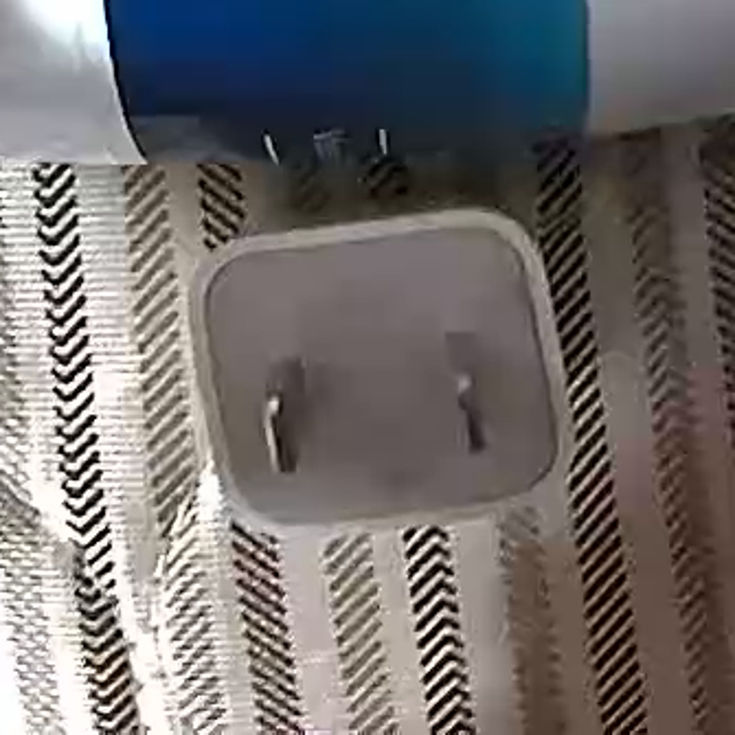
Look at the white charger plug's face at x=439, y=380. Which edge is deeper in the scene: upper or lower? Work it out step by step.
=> Normal (right, down, forward): x=-0.04, y=0.21, z=-0.98
Result: Lower
